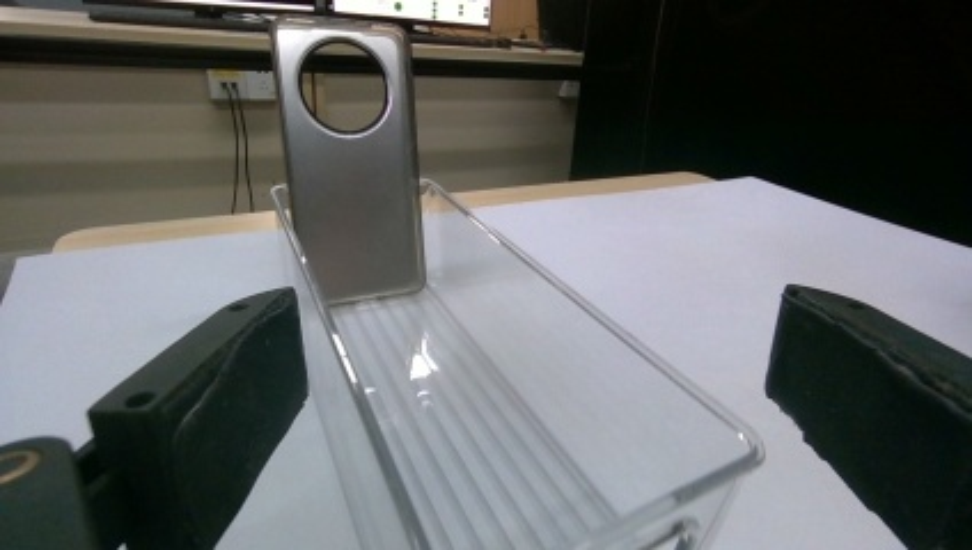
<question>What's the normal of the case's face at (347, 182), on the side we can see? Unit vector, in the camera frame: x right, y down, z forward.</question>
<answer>(0.42, 0.31, -0.85)</answer>
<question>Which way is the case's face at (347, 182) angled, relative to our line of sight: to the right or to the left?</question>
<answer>To the right.</answer>
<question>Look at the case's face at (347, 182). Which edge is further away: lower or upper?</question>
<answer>The lower edge.</answer>
